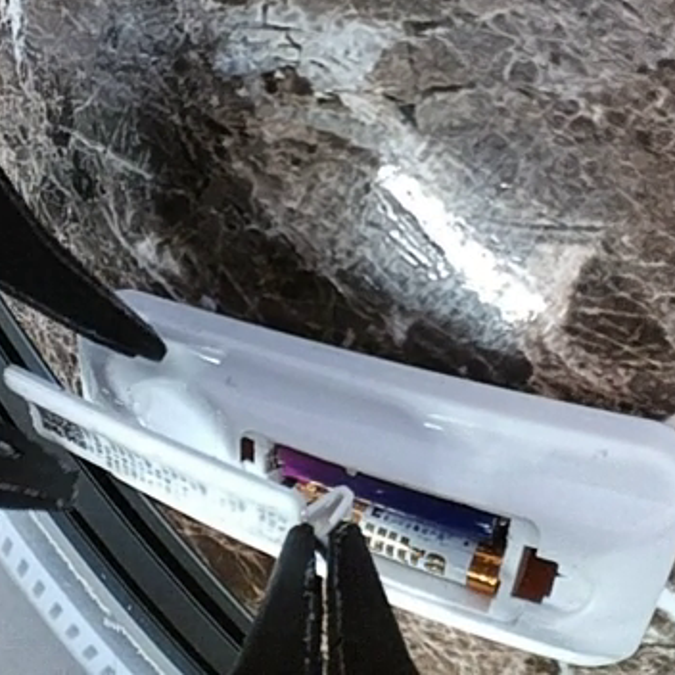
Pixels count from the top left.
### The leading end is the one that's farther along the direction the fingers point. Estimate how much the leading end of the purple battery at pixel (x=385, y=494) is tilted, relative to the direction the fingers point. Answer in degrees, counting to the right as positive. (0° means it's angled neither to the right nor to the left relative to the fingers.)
-59

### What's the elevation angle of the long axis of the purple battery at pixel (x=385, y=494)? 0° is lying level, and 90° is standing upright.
1°

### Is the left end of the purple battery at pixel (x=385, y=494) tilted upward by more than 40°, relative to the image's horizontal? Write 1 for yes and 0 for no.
0

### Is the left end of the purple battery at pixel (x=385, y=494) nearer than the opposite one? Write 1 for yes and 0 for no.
0

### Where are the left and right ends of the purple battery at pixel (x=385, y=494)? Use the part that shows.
(x=273, y=454) and (x=500, y=529)

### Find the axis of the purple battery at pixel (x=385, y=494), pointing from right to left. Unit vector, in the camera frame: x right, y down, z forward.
[-0.87, -0.22, 0.45]

